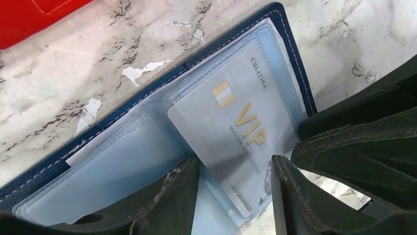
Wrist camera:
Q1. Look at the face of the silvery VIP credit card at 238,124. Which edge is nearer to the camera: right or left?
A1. the left edge

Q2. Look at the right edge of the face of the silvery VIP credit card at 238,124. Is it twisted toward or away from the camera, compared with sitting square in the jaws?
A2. away from the camera

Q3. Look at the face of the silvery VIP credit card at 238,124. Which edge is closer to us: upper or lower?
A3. the upper edge

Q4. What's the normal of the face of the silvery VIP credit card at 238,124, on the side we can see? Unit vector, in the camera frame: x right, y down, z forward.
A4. (0.46, 0.19, -0.86)

